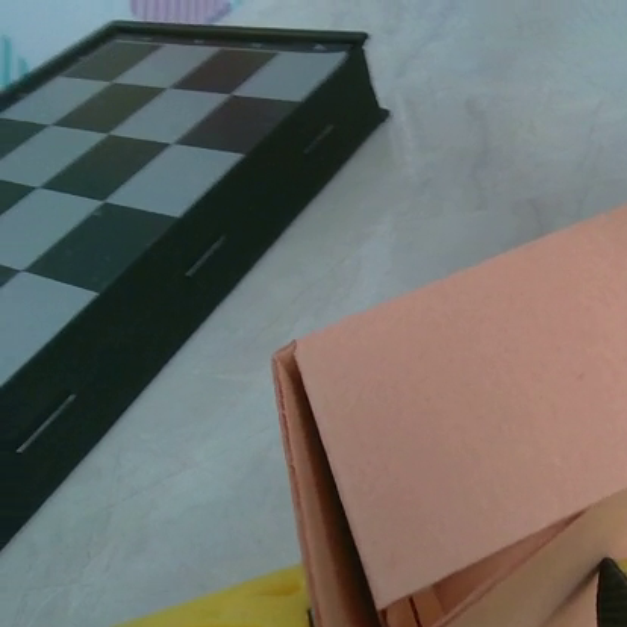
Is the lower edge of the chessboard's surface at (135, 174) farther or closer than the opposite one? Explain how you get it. Normal (right, down, forward): [-0.33, -0.67, -0.66]
Result: Closer
